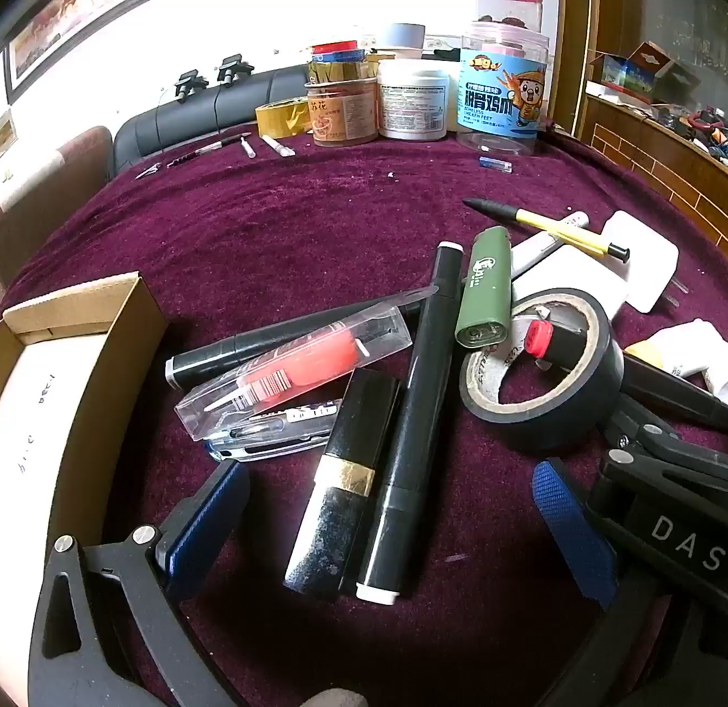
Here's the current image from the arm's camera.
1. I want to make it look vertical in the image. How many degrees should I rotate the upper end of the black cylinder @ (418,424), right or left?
turn it 13 deg left
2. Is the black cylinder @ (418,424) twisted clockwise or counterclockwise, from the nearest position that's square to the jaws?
clockwise
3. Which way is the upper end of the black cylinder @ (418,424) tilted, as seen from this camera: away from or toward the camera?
away
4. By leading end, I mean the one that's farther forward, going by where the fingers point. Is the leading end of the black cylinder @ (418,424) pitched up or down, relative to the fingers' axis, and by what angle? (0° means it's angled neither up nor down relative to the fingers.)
47 deg up
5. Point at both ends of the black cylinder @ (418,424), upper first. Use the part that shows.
(455,243) and (372,601)
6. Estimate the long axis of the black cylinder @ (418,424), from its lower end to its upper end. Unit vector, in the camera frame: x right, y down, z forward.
x=0.28, y=-0.84, z=0.47
